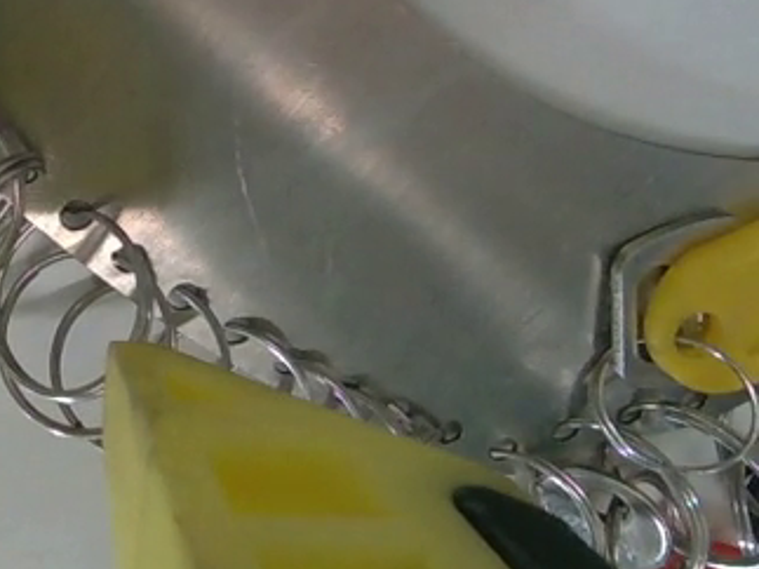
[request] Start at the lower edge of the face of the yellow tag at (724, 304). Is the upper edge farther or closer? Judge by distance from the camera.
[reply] closer
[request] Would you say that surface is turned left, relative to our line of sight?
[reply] no
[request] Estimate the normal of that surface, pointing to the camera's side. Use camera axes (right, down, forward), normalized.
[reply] [0.35, 0.47, -0.81]
